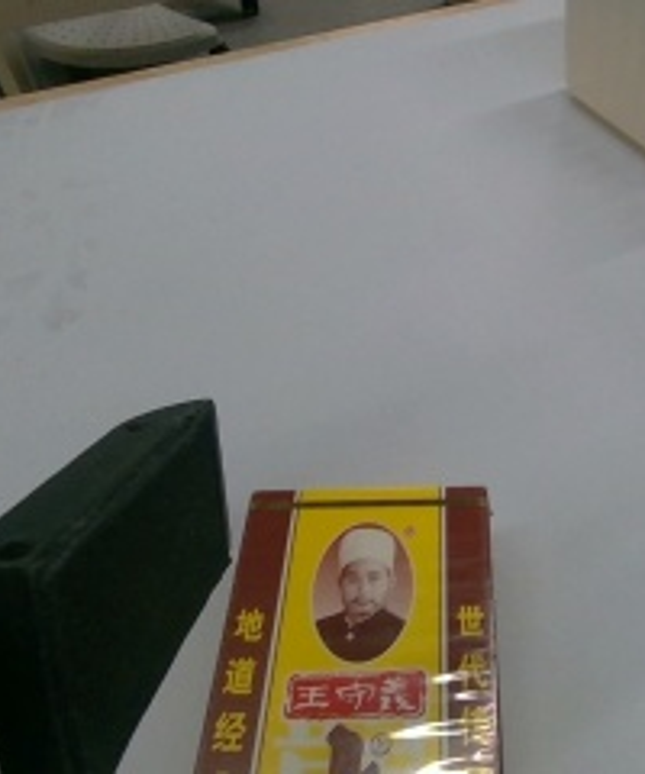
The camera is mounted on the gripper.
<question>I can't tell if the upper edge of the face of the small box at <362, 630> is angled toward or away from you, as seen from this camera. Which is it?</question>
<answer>Away</answer>
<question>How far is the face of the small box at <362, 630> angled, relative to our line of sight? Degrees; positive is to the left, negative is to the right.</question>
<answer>6</answer>
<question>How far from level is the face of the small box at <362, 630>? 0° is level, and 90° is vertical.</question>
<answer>1°</answer>
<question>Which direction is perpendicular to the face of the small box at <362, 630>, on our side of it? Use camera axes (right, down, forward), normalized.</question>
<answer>(-0.13, -0.67, -0.73)</answer>
